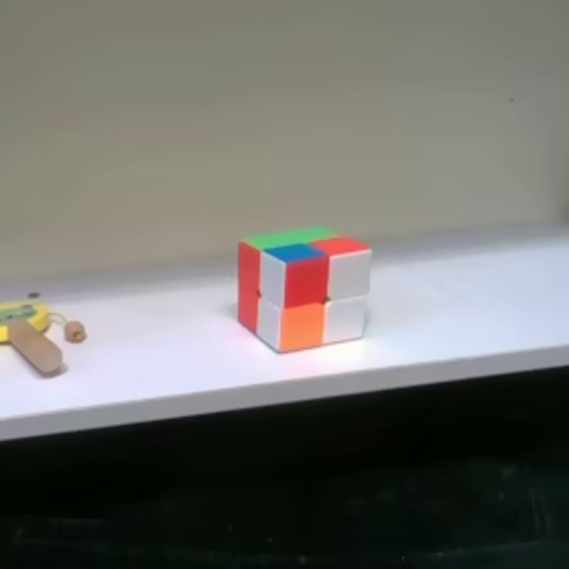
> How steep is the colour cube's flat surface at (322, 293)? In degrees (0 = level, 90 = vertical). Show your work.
Normal (right, down, forward): x=0.47, y=0.35, z=-0.81
Up: x=0.03, y=-0.93, z=-0.36
Result: 88 degrees.
